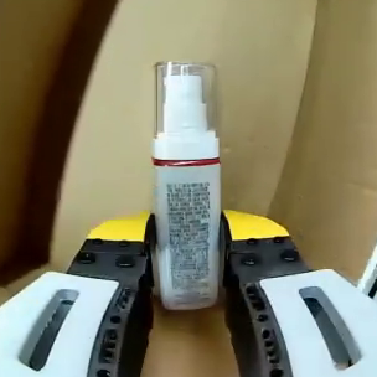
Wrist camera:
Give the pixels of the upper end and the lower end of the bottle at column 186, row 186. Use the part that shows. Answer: column 185, row 62 and column 187, row 309
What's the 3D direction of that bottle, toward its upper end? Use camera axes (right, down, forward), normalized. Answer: (-0.01, -0.97, -0.25)
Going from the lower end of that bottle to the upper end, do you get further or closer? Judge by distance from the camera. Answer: closer
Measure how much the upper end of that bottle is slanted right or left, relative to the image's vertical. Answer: left by 1 degree
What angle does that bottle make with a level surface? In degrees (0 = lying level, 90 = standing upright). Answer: 2 degrees
